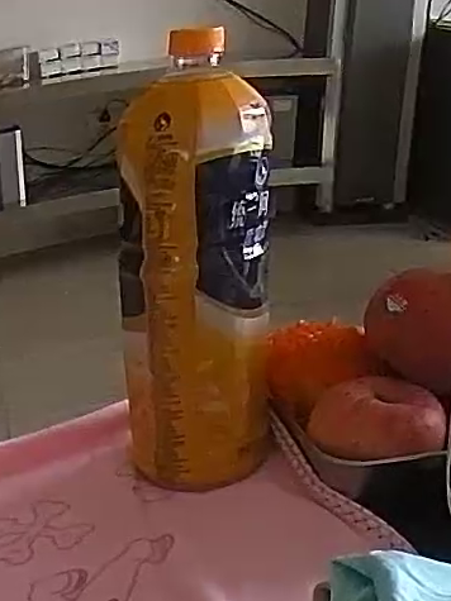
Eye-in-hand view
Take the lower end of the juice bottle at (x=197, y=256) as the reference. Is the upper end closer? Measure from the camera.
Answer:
yes
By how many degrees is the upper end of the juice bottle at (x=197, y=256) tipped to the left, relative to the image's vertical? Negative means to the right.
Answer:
0
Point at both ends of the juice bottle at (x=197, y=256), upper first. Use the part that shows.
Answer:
(x=204, y=27) and (x=202, y=490)
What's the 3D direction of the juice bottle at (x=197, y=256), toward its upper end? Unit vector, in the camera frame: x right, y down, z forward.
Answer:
[-0.02, -0.95, -0.31]
